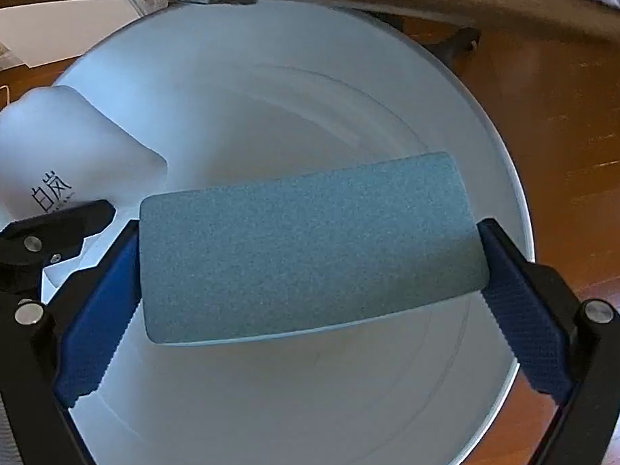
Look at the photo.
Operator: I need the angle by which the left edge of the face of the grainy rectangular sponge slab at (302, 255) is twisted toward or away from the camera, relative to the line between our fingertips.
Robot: toward the camera by 1°
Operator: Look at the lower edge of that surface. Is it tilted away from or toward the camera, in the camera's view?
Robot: toward the camera
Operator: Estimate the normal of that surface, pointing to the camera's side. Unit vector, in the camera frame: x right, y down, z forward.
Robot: (0.01, -0.20, -0.98)
